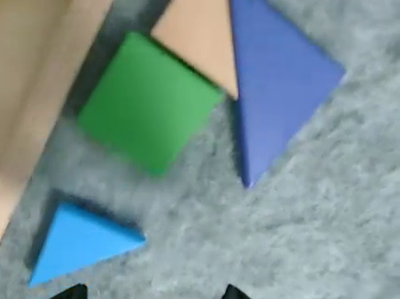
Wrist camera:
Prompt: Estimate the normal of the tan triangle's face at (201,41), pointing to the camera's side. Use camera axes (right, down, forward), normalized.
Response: (0.21, 0.12, -0.97)

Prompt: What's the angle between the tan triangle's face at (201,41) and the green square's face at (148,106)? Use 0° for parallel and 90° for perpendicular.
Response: 3°.

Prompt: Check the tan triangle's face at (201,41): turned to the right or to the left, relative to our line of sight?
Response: To the right.

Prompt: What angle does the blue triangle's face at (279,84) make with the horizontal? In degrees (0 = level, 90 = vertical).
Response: 3°.

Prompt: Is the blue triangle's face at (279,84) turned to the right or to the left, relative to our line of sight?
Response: To the right.

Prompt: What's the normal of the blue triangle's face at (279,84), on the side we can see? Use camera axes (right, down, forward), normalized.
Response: (0.21, 0.20, -0.96)

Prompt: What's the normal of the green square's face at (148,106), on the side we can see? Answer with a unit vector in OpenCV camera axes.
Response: (0.17, 0.16, -0.97)

